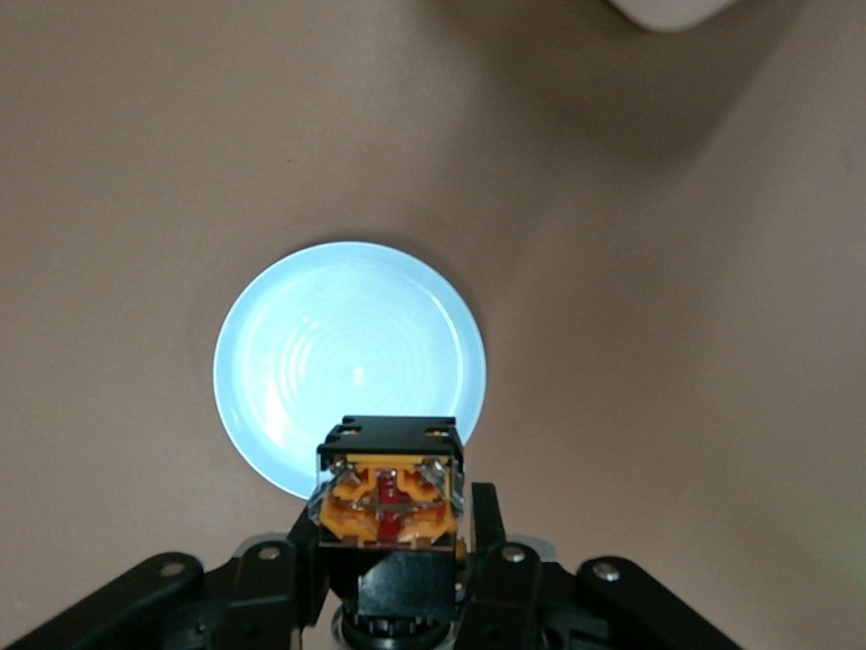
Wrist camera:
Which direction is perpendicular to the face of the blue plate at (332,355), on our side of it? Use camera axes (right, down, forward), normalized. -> (0.12, 0.13, -0.98)
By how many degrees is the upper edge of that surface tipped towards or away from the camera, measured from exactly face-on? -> 11° towards.
